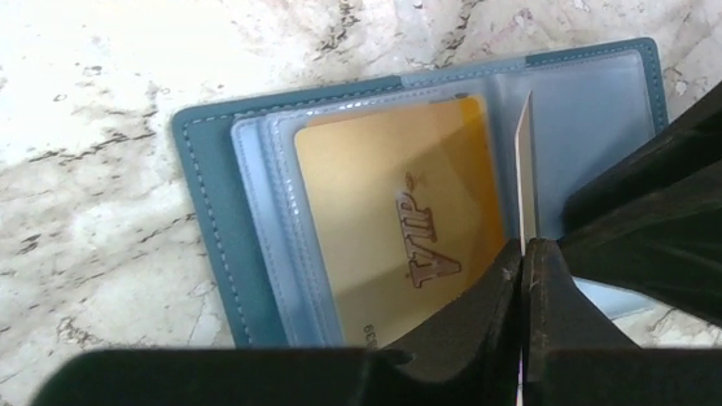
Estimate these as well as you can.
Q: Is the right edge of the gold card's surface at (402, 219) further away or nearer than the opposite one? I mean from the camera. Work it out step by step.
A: Normal (right, down, forward): x=0.28, y=0.11, z=-0.95
Result: further away
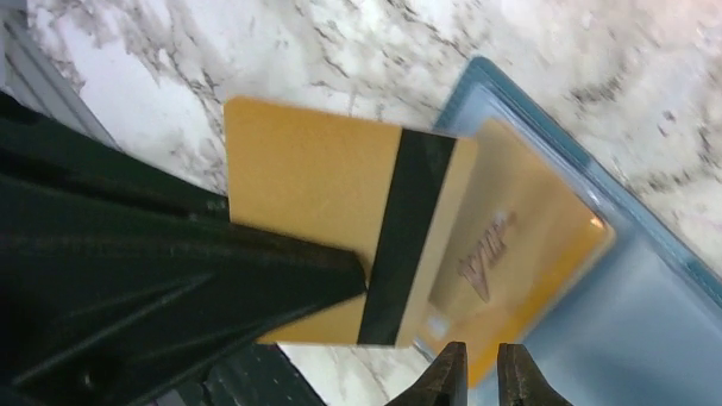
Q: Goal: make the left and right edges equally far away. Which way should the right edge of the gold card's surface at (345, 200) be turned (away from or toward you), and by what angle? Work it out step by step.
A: Normal (right, down, forward): x=-0.01, y=0.62, z=-0.78
Result: turn it 2 deg away from me
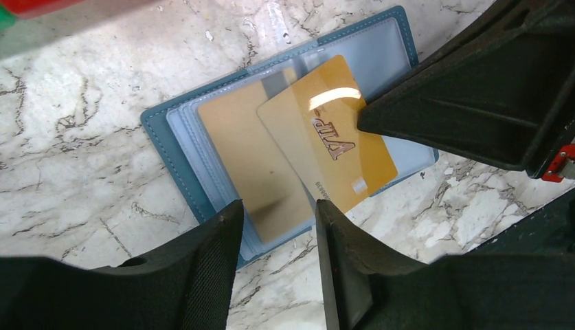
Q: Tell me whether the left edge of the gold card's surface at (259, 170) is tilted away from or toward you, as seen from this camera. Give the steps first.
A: Normal (right, down, forward): x=0.34, y=0.25, z=-0.90
Result: toward me
